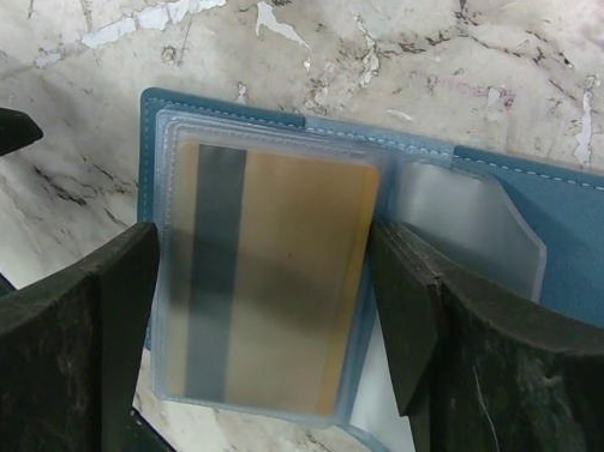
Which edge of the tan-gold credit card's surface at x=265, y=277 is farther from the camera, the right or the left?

left

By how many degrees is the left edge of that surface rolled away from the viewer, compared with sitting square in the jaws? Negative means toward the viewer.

7

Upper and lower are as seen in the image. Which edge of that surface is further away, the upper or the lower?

lower

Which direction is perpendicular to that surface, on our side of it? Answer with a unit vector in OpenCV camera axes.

(-0.09, 0.38, -0.92)

